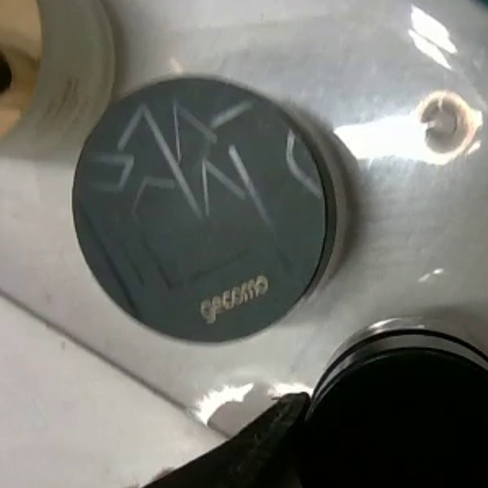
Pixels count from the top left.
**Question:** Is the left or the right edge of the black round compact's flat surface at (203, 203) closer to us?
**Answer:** Right

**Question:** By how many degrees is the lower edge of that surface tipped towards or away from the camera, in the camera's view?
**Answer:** Away by 1°

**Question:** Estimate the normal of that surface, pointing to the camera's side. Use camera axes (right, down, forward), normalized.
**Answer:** [-0.30, 0.07, -0.95]

